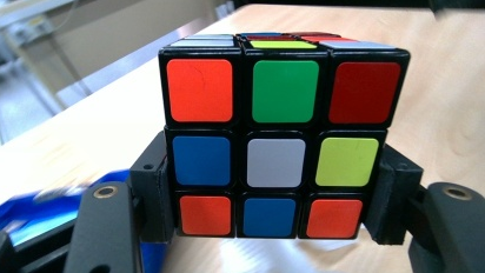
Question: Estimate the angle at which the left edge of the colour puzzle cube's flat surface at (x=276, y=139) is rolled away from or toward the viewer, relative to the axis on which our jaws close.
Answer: 2 degrees away from the viewer.

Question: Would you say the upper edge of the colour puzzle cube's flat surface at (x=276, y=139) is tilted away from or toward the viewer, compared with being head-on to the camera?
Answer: Toward the viewer.

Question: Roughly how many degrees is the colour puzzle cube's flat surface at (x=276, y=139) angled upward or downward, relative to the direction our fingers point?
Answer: 5 degrees downward.

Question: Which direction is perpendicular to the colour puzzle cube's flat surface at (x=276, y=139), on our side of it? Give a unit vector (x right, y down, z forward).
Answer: x=-0.01, y=0.38, z=-0.93

